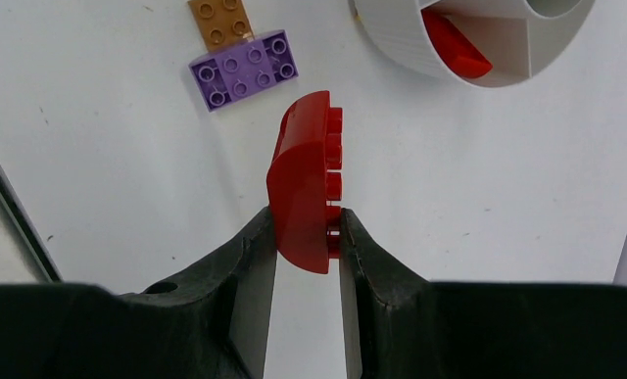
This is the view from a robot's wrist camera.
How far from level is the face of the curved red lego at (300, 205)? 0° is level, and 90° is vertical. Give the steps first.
Normal (right, down, forward): x=-0.13, y=0.61, z=-0.78
Up: x=0.38, y=0.42, z=-0.83
Result: 31 degrees
